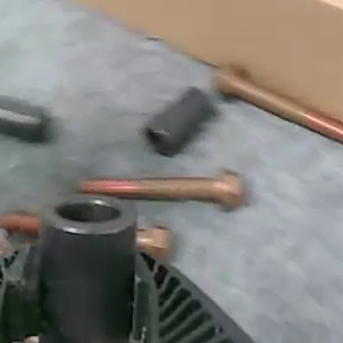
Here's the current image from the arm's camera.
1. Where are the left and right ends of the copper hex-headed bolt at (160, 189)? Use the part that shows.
(78, 188) and (244, 190)
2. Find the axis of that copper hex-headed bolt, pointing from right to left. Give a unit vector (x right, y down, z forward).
[-1.00, -0.01, 0.00]
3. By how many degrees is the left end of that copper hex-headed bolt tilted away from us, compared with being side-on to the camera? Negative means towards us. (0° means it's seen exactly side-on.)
1
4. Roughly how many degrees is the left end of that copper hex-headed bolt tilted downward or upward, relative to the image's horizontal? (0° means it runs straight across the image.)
upward by 1°
